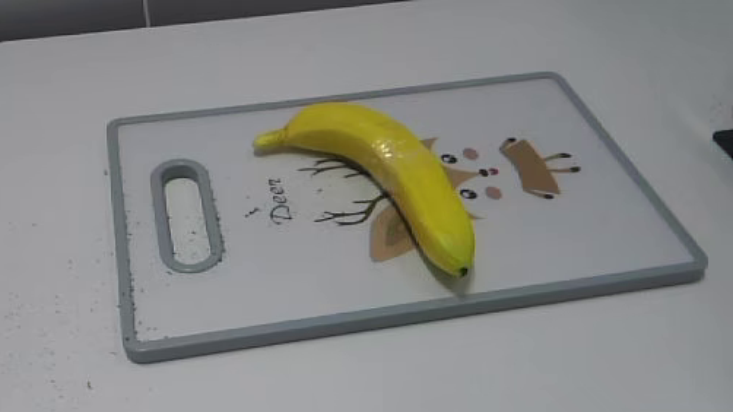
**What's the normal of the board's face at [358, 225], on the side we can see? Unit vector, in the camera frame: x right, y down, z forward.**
x=0.07, y=-0.74, z=-0.67

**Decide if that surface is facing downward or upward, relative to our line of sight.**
Up.

